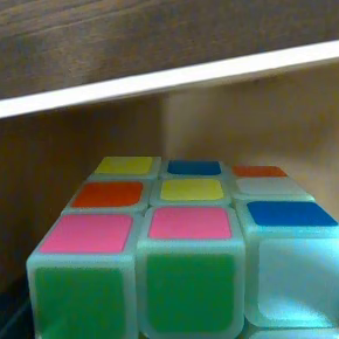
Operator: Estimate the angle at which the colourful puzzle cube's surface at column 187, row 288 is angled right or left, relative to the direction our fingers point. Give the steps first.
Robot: Normal (right, down, forward): [-0.03, 0.22, -0.98]
Fingers: [0.06, -0.53, 0.85]
Result: 2° right.
